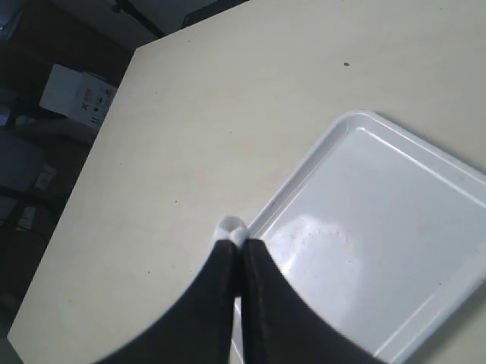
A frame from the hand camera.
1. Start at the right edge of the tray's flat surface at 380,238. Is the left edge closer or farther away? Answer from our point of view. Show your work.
Normal (right, down, forward): x=-0.67, y=-0.36, z=-0.65
Result: Farther away.
